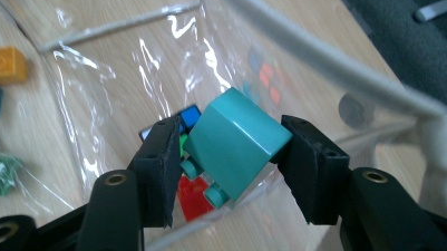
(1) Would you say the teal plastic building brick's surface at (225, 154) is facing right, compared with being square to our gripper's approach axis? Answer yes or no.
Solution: no
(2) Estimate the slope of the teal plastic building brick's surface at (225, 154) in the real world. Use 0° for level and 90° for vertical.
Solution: 43 degrees
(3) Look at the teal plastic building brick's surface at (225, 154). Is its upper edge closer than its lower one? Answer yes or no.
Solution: yes
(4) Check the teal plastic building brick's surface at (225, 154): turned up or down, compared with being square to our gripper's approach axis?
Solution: up
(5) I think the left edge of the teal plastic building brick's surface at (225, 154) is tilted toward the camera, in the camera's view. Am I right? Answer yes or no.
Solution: no
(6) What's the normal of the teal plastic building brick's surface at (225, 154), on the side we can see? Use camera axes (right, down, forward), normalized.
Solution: (-0.45, 0.11, -0.89)
